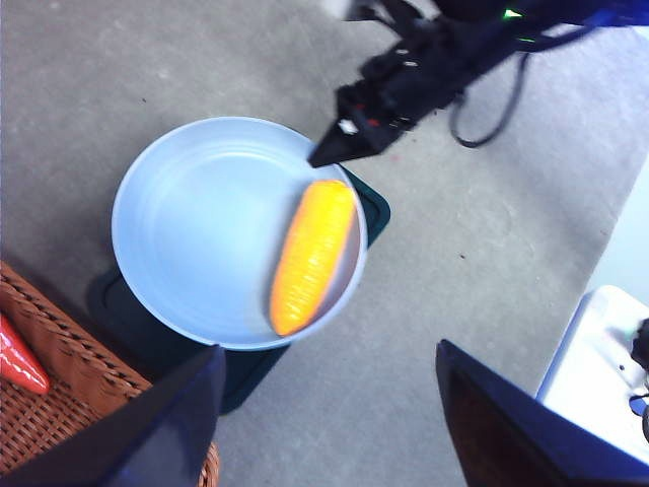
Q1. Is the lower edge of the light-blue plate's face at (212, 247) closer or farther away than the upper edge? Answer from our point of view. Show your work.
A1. Normal (right, down, forward): (0.20, -0.35, -0.92)
Result: closer

